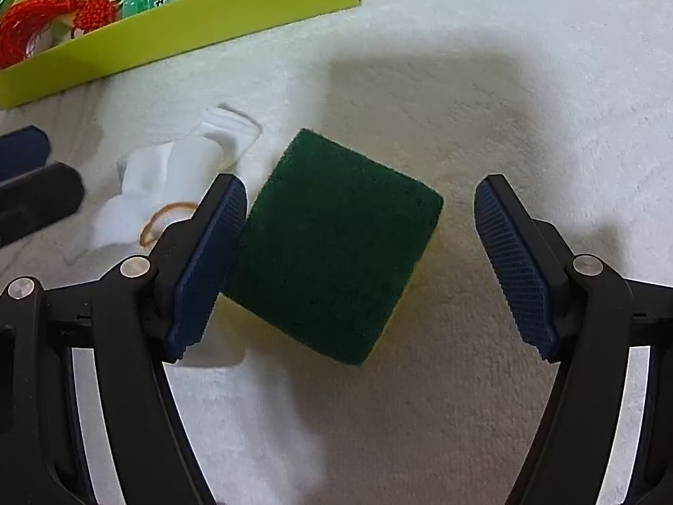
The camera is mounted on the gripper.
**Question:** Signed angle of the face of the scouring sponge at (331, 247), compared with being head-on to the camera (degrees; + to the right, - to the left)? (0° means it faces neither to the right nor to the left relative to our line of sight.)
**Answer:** -7

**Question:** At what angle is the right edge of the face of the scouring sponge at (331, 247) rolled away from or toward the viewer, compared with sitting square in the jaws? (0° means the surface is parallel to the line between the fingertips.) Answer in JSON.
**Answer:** {"direction": "toward", "degrees": 4}

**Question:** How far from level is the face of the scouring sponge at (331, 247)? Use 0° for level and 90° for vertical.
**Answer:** 16°

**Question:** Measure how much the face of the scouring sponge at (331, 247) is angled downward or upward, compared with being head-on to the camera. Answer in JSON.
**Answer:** {"direction": "up", "degrees": 2}

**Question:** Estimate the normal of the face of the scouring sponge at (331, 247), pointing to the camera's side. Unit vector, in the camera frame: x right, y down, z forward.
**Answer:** x=-0.12, y=-0.02, z=-0.99

